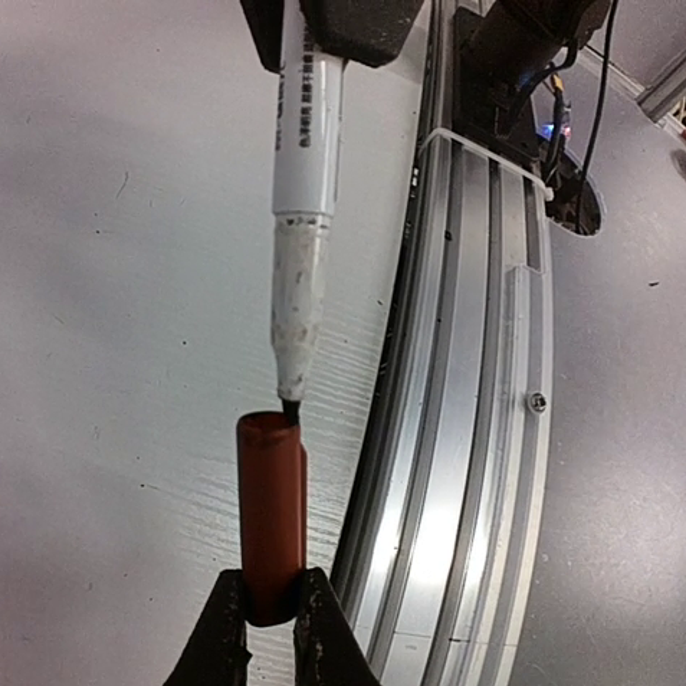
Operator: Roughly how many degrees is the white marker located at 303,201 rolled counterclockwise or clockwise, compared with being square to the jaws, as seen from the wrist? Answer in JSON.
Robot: {"direction": "clockwise", "degrees": 4}
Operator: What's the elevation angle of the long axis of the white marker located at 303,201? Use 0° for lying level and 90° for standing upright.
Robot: 33°
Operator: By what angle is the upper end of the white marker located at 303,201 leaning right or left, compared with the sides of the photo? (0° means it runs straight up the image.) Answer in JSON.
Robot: {"direction": "right", "degrees": 3}
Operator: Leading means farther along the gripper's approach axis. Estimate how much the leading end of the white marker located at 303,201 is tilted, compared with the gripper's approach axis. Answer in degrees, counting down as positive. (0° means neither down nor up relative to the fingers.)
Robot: -75
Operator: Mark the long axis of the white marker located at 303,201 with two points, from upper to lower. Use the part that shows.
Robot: 314,1 and 289,401
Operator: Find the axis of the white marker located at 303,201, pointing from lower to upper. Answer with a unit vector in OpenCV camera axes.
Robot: x=0.09, y=-0.98, z=-0.19
